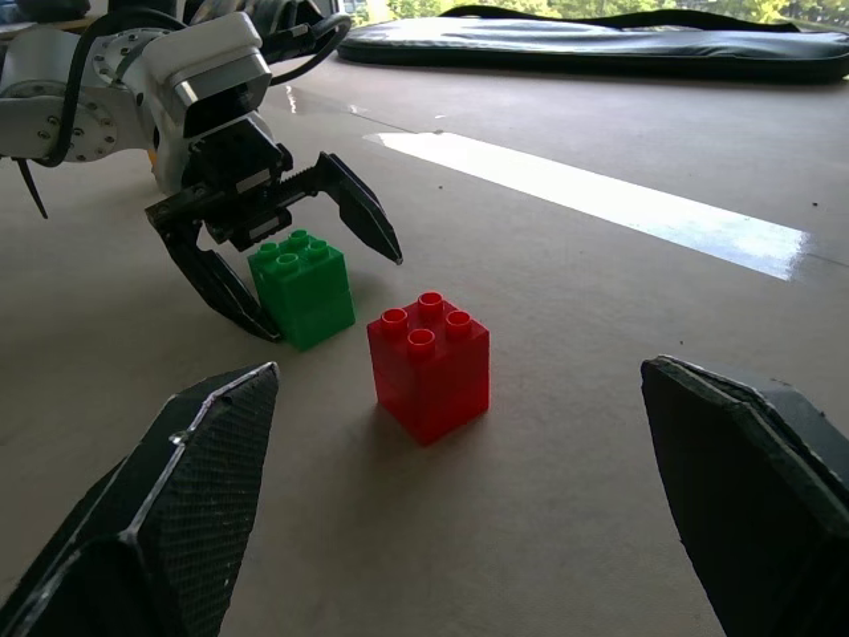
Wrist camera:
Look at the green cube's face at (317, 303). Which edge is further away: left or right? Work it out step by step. Normal (right, down, forward): x=0.61, y=0.39, z=-0.69
Result: the right edge
